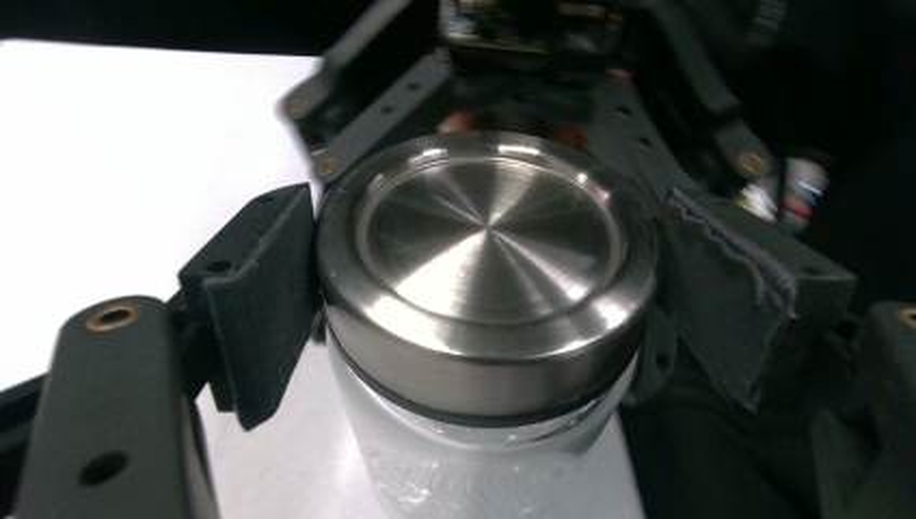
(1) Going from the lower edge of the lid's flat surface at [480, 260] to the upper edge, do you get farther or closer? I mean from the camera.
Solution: Farther.
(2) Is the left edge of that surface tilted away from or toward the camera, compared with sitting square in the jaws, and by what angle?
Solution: 0°.
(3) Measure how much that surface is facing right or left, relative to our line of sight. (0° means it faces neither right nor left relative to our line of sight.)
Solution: 3° right.
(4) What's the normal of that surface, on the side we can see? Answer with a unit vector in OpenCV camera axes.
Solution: x=0.00, y=-0.62, z=-0.79
